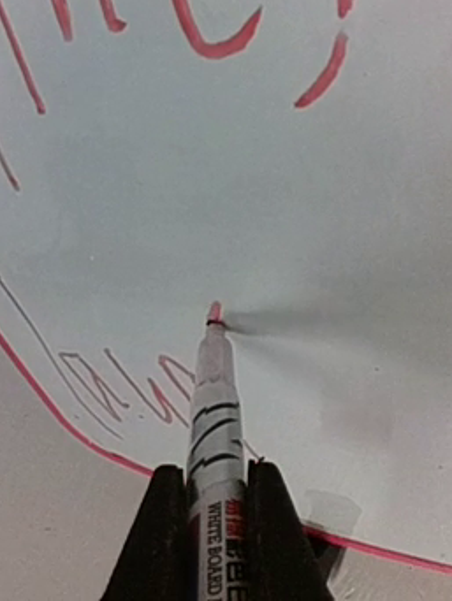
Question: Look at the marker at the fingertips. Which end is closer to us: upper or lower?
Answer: the lower end

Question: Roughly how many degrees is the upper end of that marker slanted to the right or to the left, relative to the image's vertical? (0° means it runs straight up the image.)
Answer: 0°

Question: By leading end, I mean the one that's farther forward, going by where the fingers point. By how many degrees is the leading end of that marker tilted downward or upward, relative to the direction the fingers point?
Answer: 14° downward

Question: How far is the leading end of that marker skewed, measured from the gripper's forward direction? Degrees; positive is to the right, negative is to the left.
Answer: -1

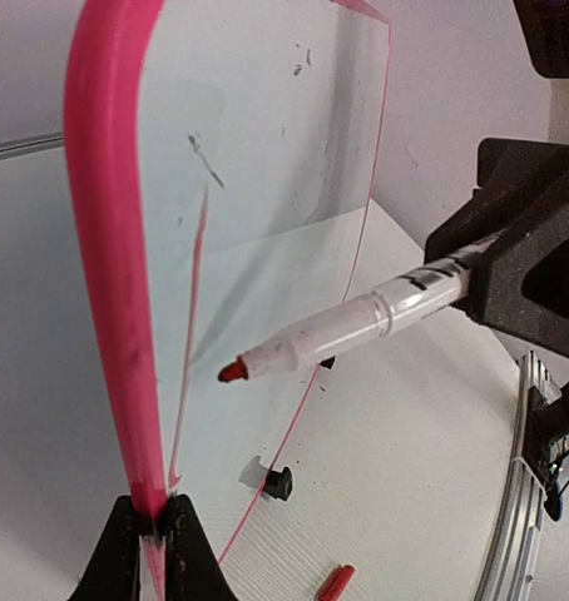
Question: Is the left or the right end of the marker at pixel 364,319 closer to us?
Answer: the left end

